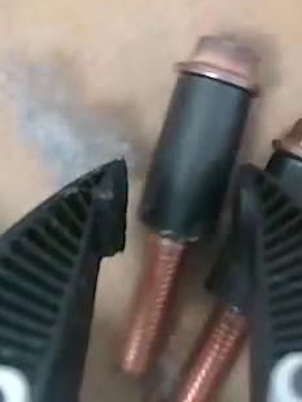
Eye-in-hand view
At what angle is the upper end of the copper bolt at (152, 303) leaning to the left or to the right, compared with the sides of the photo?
13° to the right
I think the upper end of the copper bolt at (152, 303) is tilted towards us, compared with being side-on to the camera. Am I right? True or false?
True
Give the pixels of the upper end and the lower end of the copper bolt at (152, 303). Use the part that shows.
(167, 237) and (135, 376)
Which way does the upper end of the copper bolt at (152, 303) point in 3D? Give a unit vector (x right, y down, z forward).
(0.22, -0.97, -0.10)
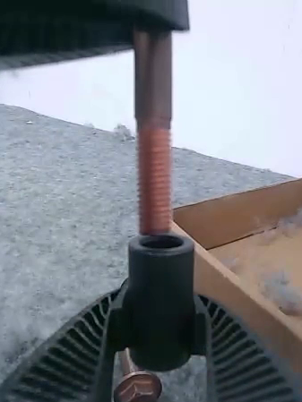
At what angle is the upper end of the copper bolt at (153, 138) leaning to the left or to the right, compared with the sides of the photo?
0°
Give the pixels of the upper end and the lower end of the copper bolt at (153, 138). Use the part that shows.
(153, 30) and (154, 234)
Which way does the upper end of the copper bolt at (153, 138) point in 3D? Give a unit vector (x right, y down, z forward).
(-0.01, -0.97, -0.25)
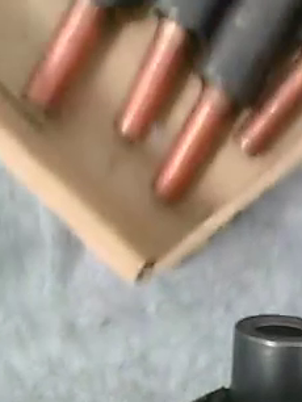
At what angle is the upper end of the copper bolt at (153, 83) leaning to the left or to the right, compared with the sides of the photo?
25° to the right
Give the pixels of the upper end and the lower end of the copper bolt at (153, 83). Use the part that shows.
(180, 25) and (127, 139)
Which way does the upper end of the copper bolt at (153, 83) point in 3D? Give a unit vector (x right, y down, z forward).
(0.45, -0.88, -0.18)
